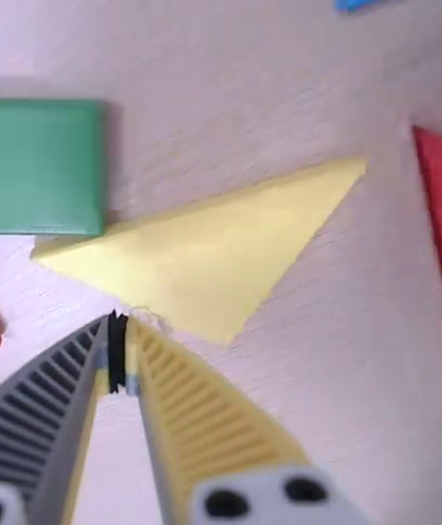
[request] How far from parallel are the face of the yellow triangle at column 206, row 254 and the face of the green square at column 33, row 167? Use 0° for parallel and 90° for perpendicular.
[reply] 5°
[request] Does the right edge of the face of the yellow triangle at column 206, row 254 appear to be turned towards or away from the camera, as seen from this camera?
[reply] Away
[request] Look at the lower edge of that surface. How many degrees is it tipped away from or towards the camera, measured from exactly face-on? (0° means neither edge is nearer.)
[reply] Away by 32°
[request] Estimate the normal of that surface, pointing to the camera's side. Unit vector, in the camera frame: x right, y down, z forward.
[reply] x=0.16, y=0.54, z=-0.83
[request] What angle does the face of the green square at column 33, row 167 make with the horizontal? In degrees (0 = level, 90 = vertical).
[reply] 4°
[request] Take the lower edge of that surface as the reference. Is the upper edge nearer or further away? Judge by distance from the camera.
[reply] Nearer
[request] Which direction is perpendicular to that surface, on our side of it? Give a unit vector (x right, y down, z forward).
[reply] x=0.12, y=0.48, z=-0.87
